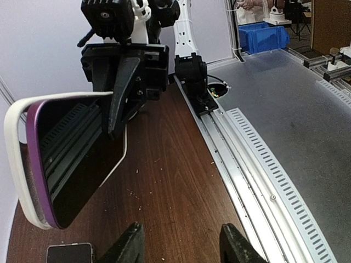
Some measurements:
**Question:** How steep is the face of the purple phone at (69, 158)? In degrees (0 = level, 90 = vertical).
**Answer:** 73°

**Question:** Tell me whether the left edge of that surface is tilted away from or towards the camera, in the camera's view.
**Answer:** Towards

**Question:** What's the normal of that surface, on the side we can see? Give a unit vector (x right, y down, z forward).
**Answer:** [1.00, 0.04, 0.00]

